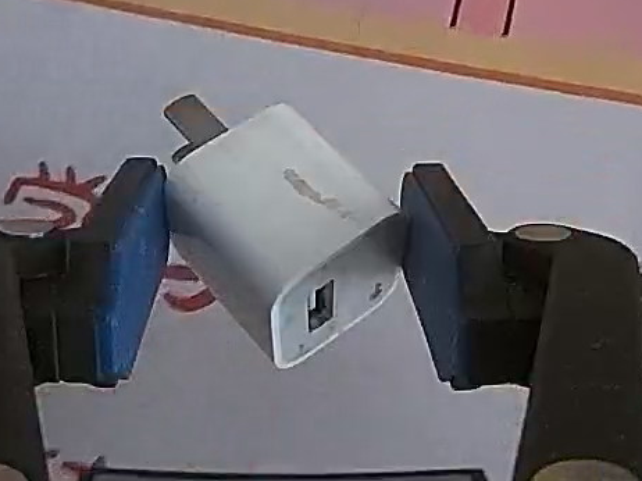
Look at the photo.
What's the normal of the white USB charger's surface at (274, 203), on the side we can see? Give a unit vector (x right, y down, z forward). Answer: x=-0.02, y=-0.57, z=-0.82
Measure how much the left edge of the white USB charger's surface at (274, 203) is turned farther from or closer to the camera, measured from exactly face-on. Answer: 4 degrees farther
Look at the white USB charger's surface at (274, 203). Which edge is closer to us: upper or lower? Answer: lower
